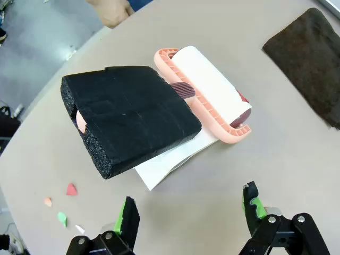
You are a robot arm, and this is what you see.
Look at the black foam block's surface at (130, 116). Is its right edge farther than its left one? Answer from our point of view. yes
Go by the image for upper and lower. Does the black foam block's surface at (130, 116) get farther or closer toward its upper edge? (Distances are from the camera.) farther
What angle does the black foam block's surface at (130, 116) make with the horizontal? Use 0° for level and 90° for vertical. 44°
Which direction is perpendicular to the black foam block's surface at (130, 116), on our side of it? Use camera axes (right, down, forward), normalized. x=0.41, y=-0.58, z=-0.71
